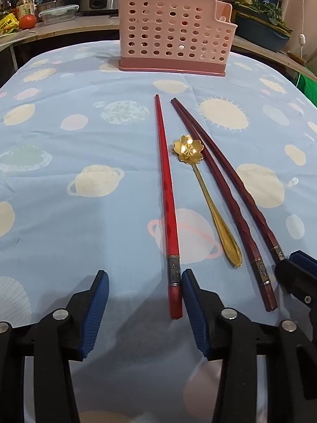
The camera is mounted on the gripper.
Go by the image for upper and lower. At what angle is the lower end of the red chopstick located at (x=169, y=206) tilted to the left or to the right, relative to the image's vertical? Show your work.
Ends: lower (x=176, y=319); upper (x=156, y=95)
Result: To the right by 5 degrees.
